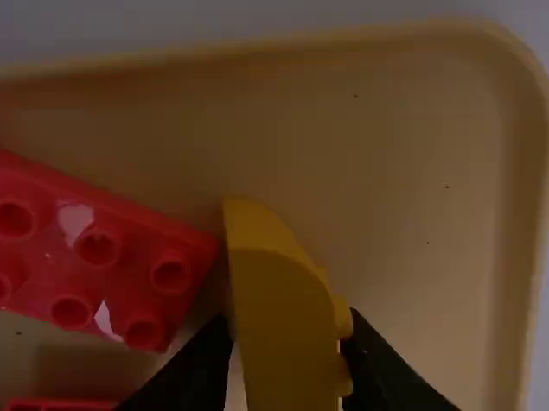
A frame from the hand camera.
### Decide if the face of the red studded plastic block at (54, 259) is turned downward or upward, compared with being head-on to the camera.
down

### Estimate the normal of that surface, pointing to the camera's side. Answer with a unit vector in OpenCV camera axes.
[0.22, 0.23, -0.95]

